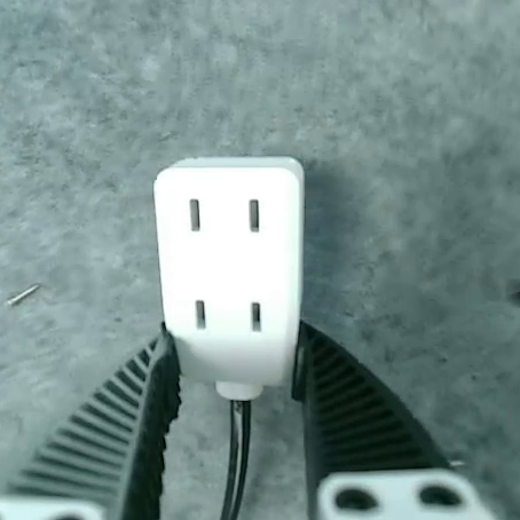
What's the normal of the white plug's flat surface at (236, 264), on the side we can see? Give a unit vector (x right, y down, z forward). (-0.07, 0.33, -0.94)
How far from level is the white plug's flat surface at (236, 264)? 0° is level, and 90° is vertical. 18°
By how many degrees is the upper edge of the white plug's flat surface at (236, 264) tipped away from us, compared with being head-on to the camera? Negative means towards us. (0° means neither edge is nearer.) -20
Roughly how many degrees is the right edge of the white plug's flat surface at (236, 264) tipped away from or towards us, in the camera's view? towards us by 7°
